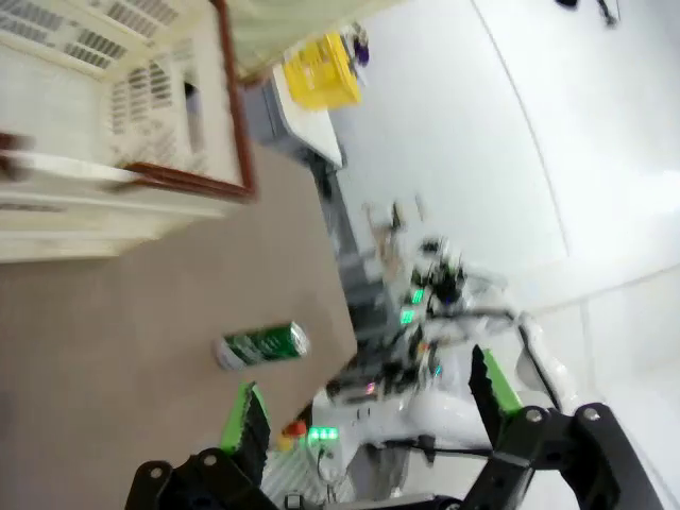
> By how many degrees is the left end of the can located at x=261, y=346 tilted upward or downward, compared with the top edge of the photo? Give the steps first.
Ends: left x=215, y=356; right x=307, y=336
Result: 12° downward
